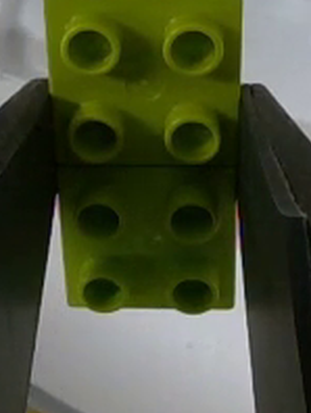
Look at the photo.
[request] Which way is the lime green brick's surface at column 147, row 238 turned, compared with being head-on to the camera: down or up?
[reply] down
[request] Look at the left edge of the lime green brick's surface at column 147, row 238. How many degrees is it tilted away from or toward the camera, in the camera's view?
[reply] 1 degree away from the camera
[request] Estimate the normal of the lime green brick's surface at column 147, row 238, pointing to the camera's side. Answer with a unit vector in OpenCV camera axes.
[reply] x=-0.01, y=0.54, z=-0.84
